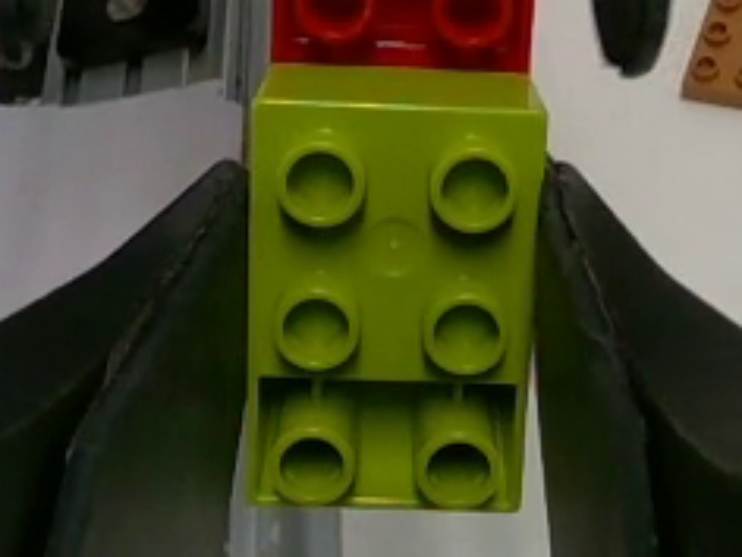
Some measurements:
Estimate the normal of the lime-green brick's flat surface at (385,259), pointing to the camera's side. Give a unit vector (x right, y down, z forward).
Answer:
x=-0.03, y=0.29, z=-0.96
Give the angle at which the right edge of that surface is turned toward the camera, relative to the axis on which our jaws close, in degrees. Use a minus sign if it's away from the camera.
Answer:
-2
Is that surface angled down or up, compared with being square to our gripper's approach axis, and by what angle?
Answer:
45 deg up.
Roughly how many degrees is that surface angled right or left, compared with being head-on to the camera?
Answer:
1 deg left.
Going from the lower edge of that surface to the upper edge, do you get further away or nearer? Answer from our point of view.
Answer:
Nearer.
